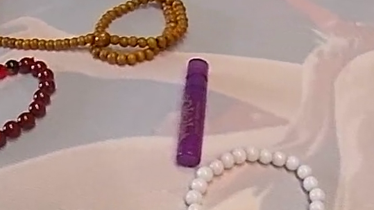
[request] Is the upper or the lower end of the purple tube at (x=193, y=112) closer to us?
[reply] lower
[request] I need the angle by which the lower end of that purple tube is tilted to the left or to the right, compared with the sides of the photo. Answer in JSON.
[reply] {"direction": "left", "degrees": 6}
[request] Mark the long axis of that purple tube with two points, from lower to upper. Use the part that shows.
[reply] (x=186, y=166) and (x=198, y=58)
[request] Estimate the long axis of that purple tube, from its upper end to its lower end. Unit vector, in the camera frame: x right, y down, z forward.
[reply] [-0.10, 0.75, -0.65]
